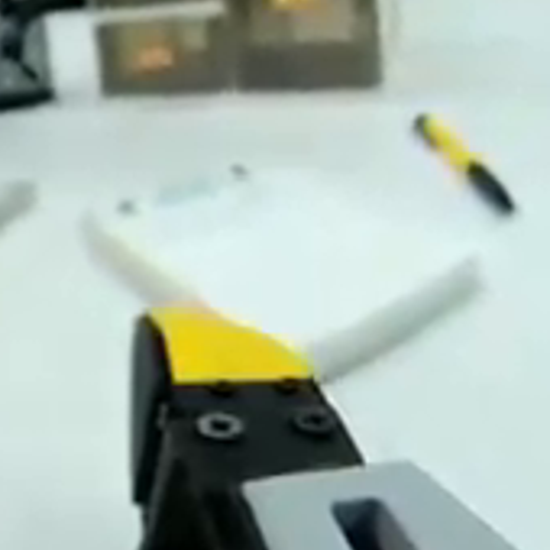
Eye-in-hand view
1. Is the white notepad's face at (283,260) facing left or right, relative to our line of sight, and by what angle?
Left by 1 degree.
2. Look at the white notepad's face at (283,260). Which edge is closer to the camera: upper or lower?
Lower.
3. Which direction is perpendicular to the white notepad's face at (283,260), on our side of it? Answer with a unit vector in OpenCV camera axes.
x=0.00, y=-0.88, z=-0.48
